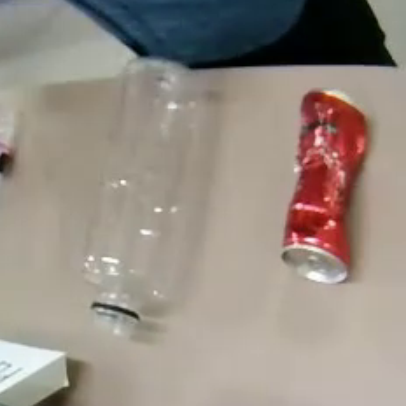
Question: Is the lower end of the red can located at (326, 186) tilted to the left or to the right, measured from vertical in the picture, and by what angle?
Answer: Left by 9 degrees

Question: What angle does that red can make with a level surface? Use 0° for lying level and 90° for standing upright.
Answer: 3 degrees

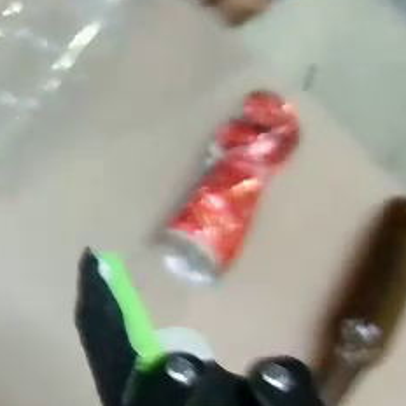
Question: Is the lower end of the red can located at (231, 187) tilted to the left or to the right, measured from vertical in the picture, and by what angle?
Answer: Left by 27 degrees

